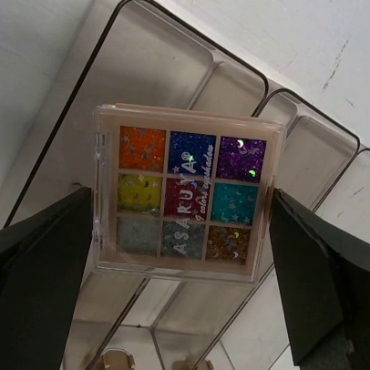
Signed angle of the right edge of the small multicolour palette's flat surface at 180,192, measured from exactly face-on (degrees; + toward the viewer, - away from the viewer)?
0

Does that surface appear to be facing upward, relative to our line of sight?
Nope

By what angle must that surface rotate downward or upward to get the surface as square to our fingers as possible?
Turn it 35° down

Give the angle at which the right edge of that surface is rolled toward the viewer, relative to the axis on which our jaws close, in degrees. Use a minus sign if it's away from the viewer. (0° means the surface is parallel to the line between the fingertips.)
-3

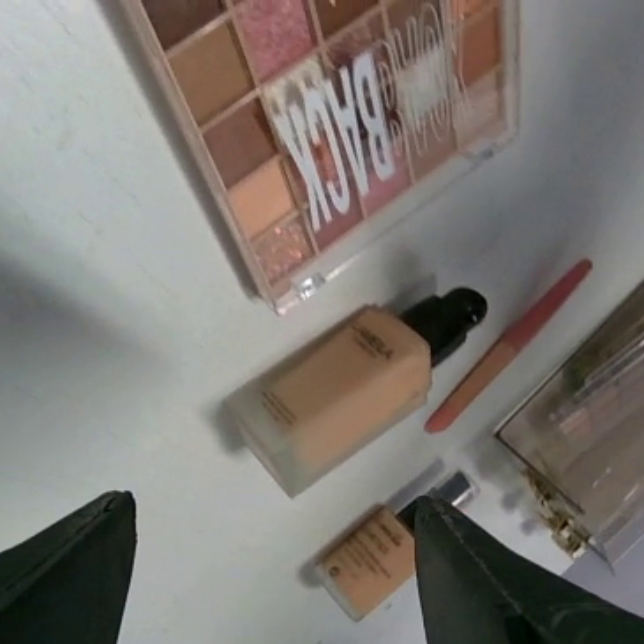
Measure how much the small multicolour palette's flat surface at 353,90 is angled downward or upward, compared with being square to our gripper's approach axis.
2° up

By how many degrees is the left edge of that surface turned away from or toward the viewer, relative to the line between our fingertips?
35° toward

